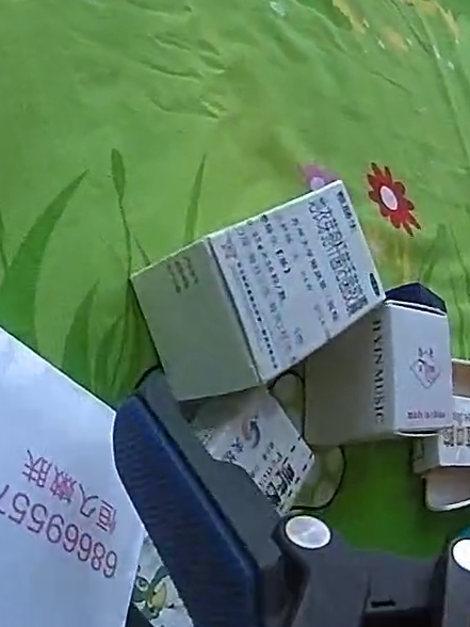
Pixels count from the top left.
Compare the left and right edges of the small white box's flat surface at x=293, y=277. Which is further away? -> The right edge
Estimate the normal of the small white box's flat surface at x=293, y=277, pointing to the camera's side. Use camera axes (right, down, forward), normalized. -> (0.64, -0.20, -0.74)
